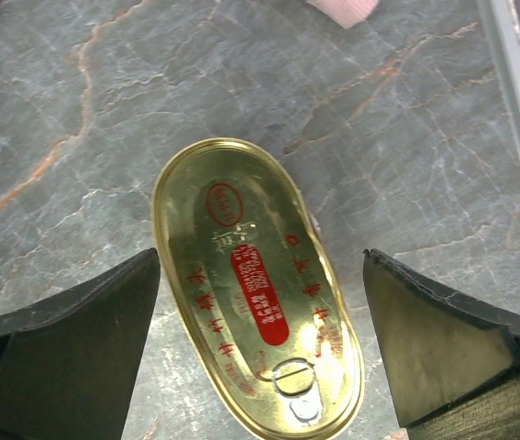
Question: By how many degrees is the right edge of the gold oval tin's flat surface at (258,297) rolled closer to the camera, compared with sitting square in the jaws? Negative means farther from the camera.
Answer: 3

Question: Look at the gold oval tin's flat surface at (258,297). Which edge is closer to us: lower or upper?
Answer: The upper edge.

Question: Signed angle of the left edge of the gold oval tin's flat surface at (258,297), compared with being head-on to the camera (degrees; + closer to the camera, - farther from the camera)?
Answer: -4

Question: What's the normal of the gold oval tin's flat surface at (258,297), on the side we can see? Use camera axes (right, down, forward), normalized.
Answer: [-0.06, 0.10, -0.99]

